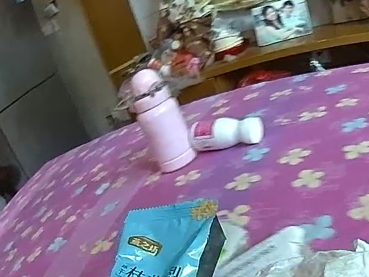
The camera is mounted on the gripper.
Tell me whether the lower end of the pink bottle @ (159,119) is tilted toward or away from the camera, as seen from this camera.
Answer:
Away from the camera
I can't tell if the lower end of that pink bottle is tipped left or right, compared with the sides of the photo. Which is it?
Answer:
Right
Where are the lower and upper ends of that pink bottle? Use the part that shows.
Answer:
(178,169) and (141,70)
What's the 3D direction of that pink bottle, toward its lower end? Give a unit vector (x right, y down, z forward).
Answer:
x=0.37, y=0.90, z=0.25
